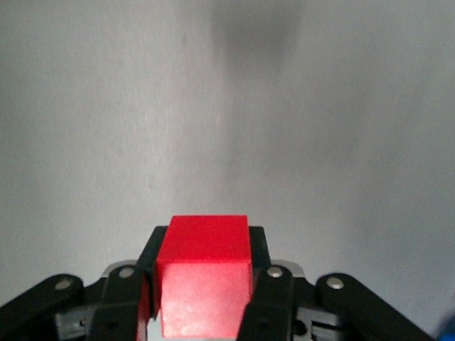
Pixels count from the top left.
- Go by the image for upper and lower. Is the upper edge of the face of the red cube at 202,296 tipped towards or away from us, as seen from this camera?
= towards
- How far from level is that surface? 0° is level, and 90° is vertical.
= 21°
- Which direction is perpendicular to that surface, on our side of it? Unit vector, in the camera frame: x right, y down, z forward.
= (0.00, 0.25, -0.97)
